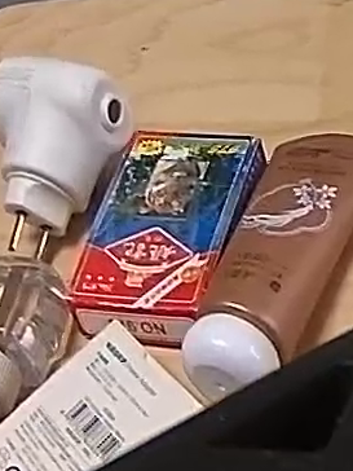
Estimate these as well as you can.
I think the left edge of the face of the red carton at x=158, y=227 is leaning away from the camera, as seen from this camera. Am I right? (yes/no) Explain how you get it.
Normal (right, down, forward): (-0.30, -0.68, -0.67)
Result: Yes.
